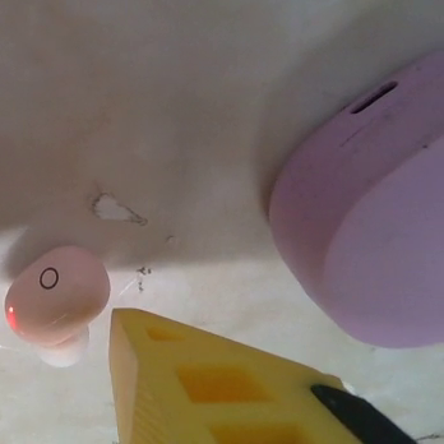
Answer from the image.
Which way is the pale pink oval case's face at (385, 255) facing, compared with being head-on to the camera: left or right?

right

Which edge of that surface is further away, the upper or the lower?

the lower edge

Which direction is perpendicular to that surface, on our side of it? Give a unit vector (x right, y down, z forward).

x=0.32, y=0.51, z=-0.80

